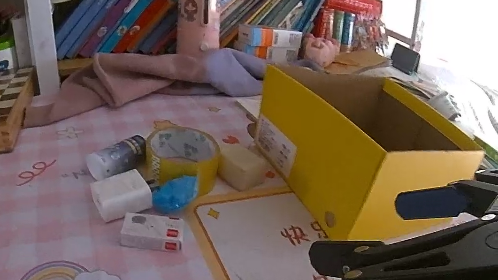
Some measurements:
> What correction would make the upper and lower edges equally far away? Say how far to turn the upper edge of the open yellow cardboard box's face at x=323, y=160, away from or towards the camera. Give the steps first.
Normal (right, down, forward): x=-0.88, y=0.05, z=-0.47
Result: Turn it away from the camera by 5°.
